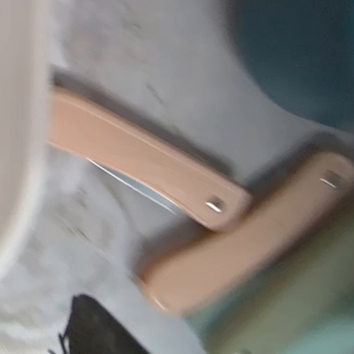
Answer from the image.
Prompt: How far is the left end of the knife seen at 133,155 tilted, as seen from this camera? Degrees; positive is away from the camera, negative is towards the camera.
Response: -33

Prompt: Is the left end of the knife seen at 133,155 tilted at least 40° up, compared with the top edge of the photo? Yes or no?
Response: No.

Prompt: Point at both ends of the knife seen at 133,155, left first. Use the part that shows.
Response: 45,105 and 241,217

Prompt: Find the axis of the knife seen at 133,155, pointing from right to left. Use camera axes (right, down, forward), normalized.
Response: [-0.71, -0.40, -0.59]

